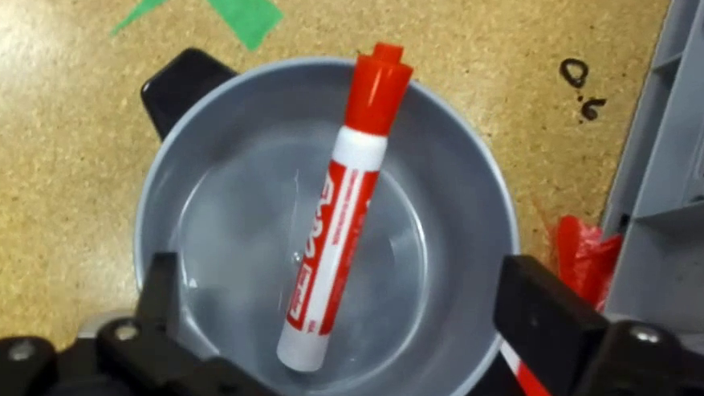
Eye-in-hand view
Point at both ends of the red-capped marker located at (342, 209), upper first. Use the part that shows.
(392, 45) and (294, 370)
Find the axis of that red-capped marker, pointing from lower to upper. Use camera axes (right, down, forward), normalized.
(0.27, -0.92, -0.27)
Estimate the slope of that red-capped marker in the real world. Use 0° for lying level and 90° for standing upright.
30°
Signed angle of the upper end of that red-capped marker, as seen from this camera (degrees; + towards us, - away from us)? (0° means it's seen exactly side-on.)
18
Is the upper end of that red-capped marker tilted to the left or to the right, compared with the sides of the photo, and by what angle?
to the right by 17°
